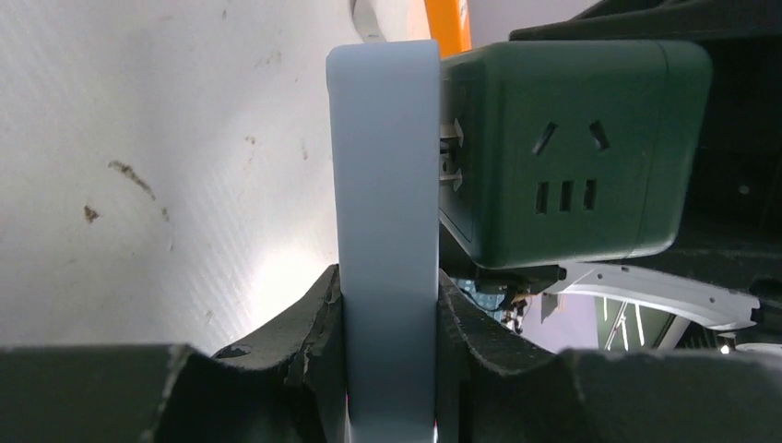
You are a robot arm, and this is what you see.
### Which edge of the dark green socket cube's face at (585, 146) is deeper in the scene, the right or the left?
right

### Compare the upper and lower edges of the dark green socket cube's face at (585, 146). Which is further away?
lower

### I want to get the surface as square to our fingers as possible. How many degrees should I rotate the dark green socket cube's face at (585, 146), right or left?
turn it 12° left

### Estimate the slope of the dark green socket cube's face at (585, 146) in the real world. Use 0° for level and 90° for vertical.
66°

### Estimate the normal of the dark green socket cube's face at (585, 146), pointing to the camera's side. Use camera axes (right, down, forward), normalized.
x=0.17, y=0.33, z=-0.93

